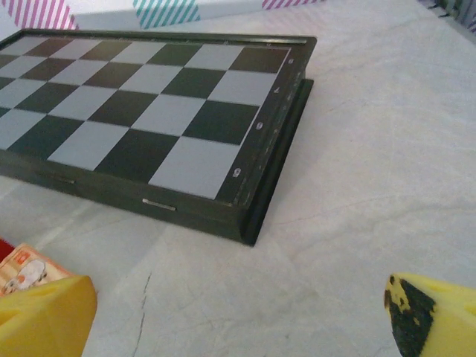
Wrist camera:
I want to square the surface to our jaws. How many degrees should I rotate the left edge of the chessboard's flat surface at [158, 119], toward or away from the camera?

Turn it toward the camera by 6°.

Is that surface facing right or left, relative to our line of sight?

Left.

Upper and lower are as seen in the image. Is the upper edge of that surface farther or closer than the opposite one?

Farther.

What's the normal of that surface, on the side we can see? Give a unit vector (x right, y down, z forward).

(-0.12, -0.65, -0.75)

